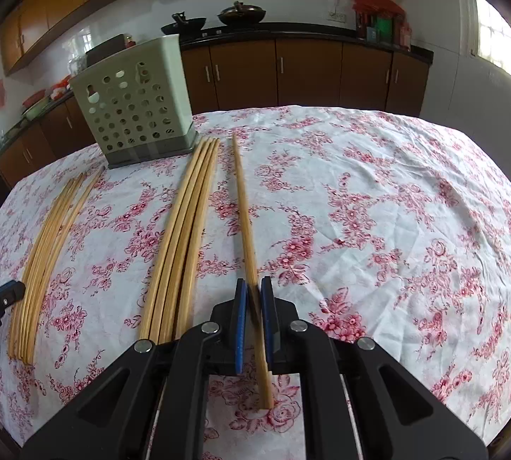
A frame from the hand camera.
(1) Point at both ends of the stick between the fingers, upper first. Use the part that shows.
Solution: (235, 134) and (268, 408)
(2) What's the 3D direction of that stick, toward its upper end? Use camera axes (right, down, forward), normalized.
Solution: [-0.12, -0.76, 0.64]
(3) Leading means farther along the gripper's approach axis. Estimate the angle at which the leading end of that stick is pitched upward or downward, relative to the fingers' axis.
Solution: 35° upward
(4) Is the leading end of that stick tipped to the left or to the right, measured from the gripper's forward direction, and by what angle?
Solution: 8° to the left
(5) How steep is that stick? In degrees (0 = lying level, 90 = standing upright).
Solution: 1°
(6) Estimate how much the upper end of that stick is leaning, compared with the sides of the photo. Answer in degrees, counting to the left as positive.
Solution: 7
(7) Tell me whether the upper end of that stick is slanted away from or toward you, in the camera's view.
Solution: away from me
